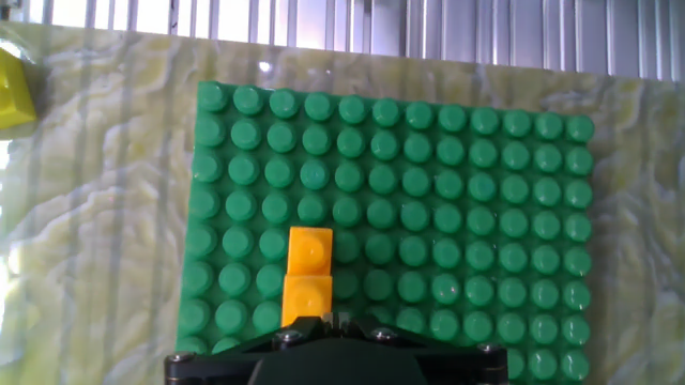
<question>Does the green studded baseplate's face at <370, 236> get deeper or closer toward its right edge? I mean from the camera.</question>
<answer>Deeper.</answer>
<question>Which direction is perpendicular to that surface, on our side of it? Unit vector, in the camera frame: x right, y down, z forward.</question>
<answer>(0.12, -0.05, -0.99)</answer>
